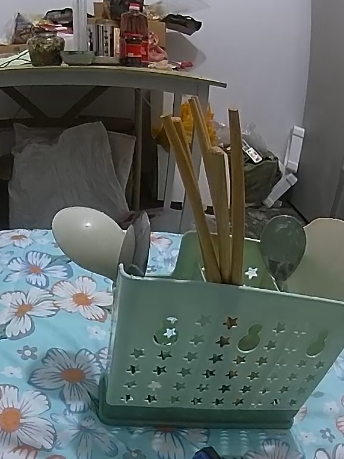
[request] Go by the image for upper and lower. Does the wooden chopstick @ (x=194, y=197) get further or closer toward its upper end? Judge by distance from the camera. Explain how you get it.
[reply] Ends: upper (x=167, y=114); lower (x=214, y=283)
Axis, lower to upper (right, down, forward): x=-0.23, y=-0.82, z=-0.52
Result: Closer.
